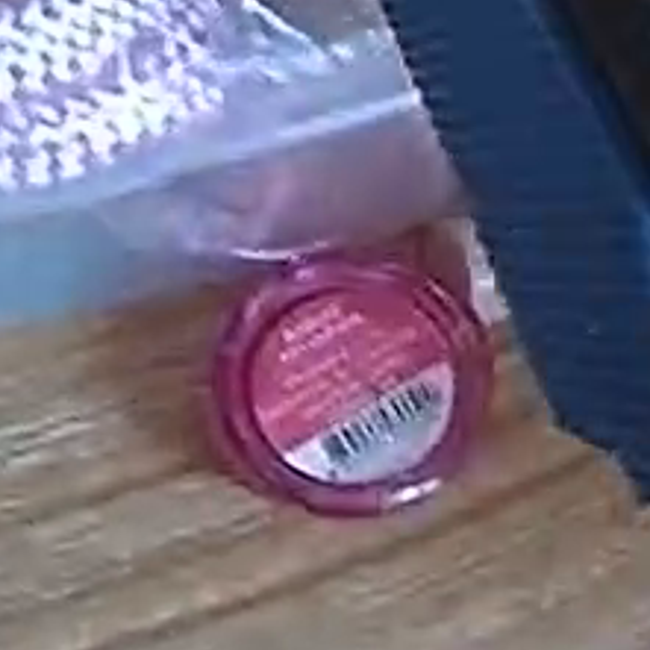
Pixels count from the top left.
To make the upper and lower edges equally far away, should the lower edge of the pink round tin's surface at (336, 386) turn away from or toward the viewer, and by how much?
turn it away from the viewer by 7 deg
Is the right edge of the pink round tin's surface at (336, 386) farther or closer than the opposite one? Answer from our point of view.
farther
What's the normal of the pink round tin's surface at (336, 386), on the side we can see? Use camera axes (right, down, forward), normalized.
[0.33, -0.15, -0.93]
